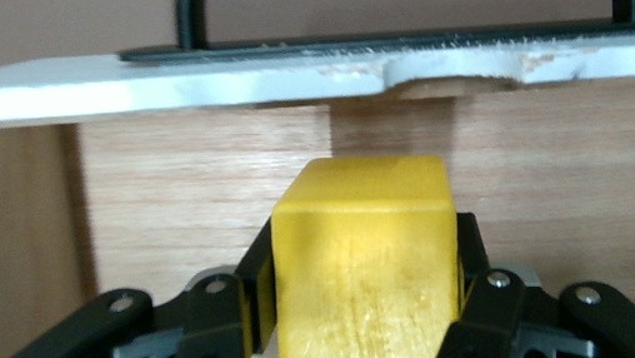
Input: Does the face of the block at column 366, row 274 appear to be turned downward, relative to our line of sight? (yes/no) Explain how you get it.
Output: Normal (right, down, forward): x=-0.17, y=0.27, z=-0.95
Result: yes
